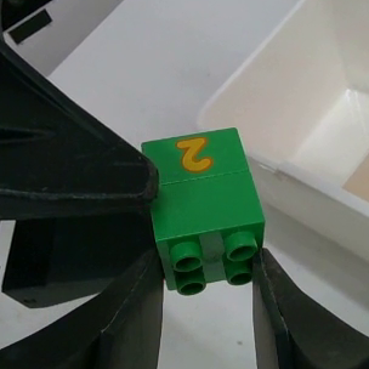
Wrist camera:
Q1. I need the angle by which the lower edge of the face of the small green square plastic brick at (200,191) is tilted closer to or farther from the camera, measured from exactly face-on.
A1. 38° closer to the camera

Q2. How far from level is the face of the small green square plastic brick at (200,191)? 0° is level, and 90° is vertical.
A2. 25°

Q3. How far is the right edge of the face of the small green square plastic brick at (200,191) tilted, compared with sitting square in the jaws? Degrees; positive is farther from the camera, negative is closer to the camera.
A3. 2

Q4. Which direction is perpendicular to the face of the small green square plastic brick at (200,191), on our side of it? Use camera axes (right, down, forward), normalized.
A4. [-0.05, -0.63, -0.78]

